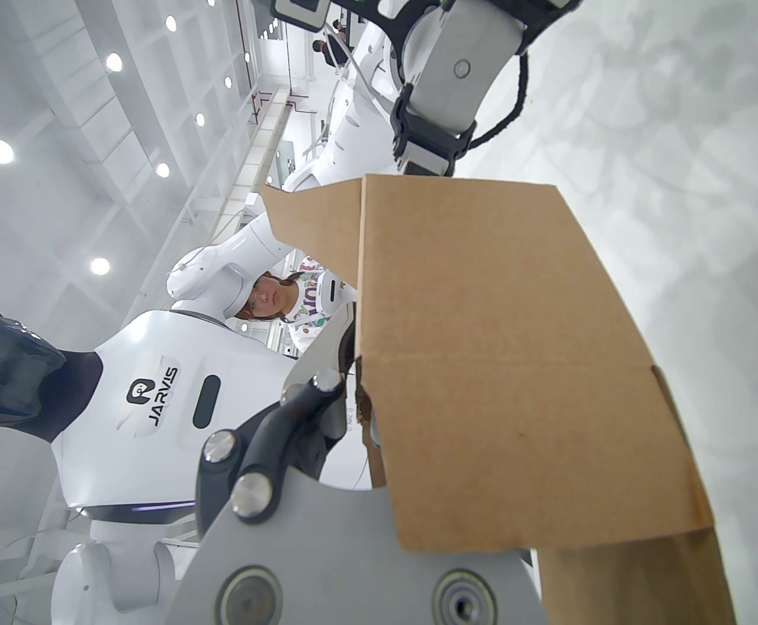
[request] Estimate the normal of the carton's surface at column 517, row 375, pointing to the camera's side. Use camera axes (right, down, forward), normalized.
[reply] [0.06, -0.51, -0.86]
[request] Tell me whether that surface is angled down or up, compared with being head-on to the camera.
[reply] Up
